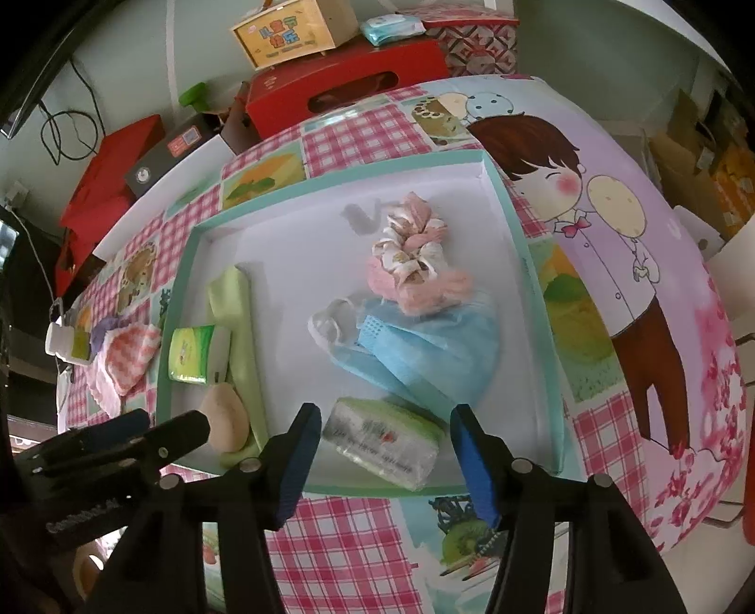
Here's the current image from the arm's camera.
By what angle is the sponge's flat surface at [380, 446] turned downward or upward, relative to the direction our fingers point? 30 deg upward
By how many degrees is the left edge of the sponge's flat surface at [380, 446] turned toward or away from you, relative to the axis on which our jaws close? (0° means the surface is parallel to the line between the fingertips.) 13 deg away from me
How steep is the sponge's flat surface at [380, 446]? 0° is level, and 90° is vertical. 2 deg
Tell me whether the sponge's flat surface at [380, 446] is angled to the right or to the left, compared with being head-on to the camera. to the left
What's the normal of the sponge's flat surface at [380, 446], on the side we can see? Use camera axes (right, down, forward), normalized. (-0.23, -0.33, -0.91)
